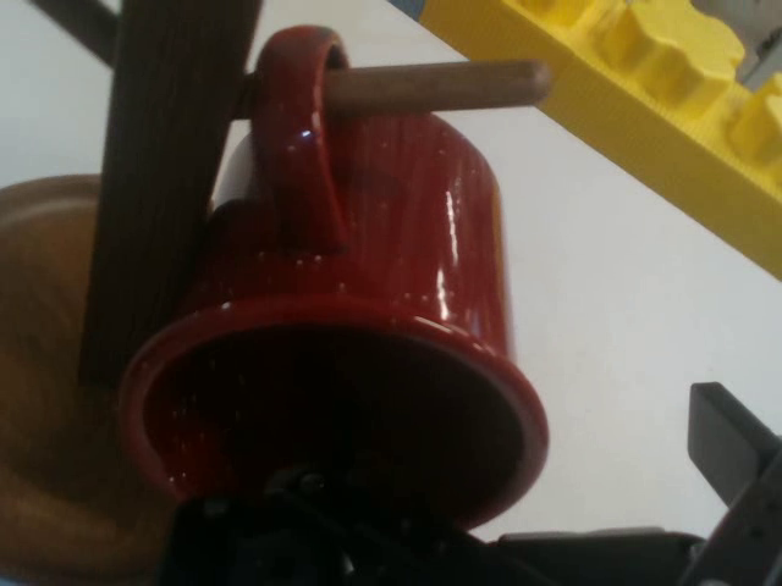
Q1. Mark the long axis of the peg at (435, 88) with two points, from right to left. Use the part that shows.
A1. (550, 81) and (323, 95)

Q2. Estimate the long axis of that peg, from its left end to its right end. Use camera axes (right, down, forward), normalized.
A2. x=0.99, y=-0.01, z=-0.16

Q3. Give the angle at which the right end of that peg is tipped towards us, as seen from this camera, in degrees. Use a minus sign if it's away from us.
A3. 6

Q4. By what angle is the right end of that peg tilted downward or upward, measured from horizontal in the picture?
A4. 4° up.

